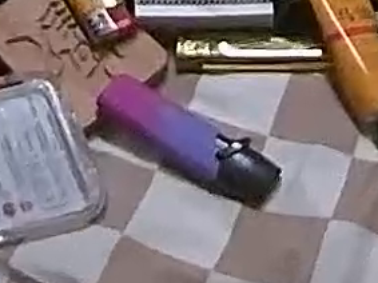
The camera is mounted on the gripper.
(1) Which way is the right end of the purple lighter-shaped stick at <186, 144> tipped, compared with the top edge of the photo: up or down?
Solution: Down
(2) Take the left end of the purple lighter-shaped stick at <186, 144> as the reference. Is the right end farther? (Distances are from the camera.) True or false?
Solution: False
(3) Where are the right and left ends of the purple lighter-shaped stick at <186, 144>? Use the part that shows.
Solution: <278, 187> and <97, 95>
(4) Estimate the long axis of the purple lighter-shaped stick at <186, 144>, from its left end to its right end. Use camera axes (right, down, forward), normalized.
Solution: (0.87, 0.47, -0.18)
